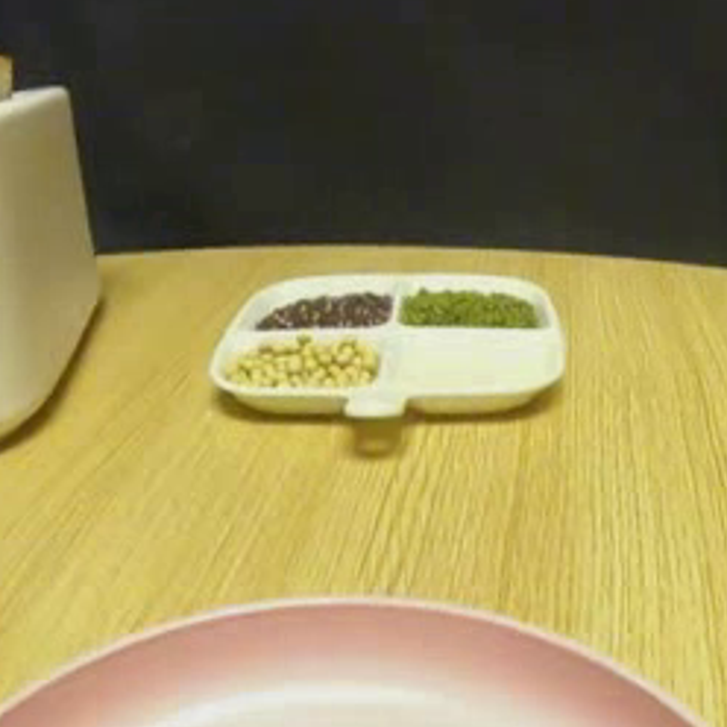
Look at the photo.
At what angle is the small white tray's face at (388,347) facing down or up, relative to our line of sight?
65 deg up.
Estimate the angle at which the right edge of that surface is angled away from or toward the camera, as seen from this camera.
4 deg toward.
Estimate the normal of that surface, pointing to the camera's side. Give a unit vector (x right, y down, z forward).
x=-0.04, y=-0.90, z=-0.43
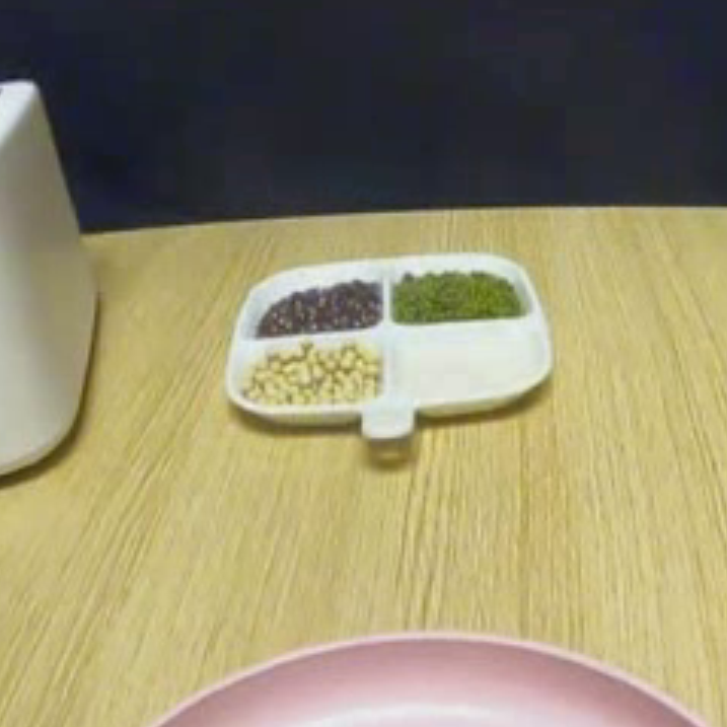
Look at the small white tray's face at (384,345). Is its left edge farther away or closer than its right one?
Farther away.
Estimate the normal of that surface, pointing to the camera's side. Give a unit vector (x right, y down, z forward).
x=-0.10, y=-0.83, z=-0.55
